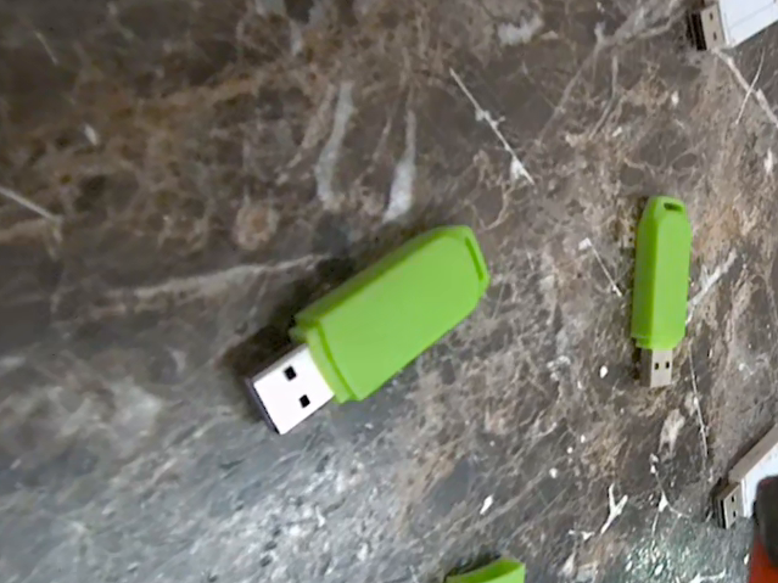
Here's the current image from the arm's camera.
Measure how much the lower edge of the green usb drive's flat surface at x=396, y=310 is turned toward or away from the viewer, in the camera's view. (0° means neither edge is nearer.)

6° away

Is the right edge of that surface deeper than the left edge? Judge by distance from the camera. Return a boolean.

True

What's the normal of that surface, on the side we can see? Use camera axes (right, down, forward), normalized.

[0.60, 0.07, -0.80]

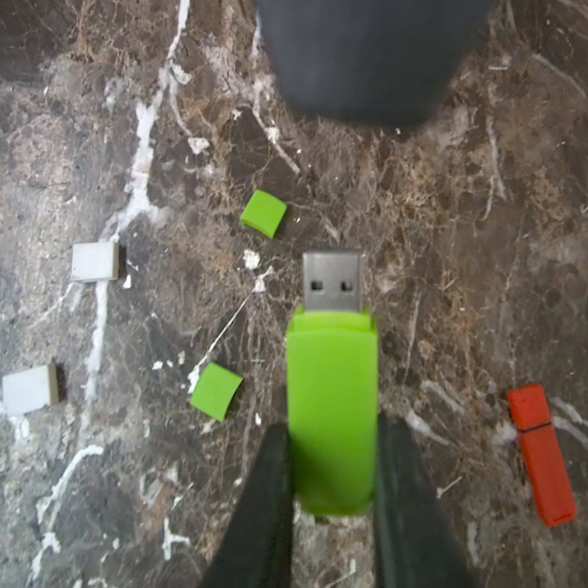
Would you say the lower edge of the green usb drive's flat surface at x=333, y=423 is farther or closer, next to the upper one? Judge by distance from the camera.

Farther

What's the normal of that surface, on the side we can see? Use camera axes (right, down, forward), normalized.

[-0.09, 0.33, -0.94]

